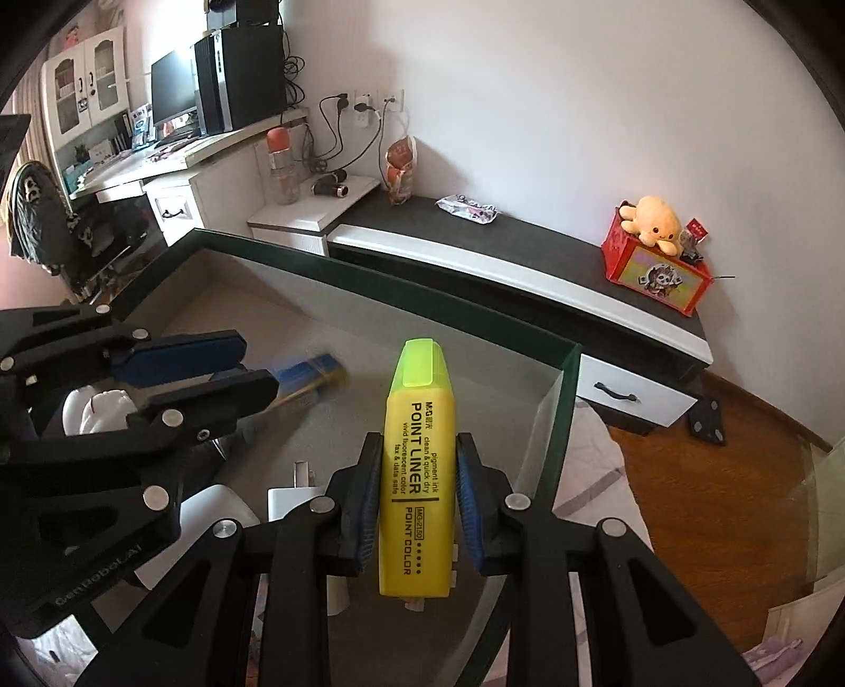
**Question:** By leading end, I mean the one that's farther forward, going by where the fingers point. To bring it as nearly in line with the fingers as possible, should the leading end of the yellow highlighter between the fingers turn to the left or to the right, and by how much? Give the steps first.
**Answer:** Ends: upper column 424, row 338; lower column 413, row 599
Axis, lower to upper (right, down, forward): (0.03, -0.73, 0.68)
Fingers: (-0.02, -0.20, 0.98)
Result: Turn it 3 deg to the left

